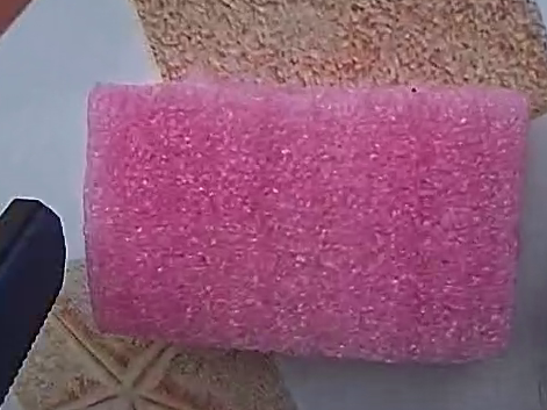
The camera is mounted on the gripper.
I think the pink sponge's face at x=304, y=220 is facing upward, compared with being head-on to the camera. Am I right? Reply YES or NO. NO
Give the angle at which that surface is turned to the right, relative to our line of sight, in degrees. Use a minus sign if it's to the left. -9
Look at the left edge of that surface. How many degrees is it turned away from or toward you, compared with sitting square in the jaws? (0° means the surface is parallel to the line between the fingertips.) 8° away from me
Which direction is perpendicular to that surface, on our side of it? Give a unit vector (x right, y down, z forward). x=-0.19, y=0.25, z=-0.95
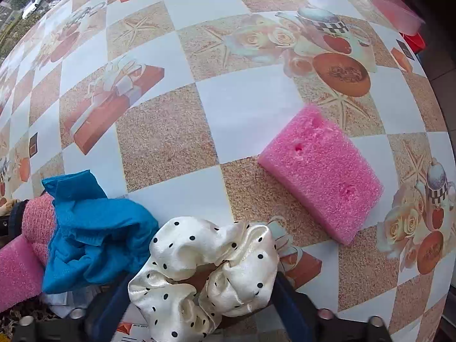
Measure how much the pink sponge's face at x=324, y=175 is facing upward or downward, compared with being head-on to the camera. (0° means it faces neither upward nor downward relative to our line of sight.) 6° upward
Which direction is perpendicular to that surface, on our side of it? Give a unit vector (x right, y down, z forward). x=0.01, y=-0.13, z=-0.99
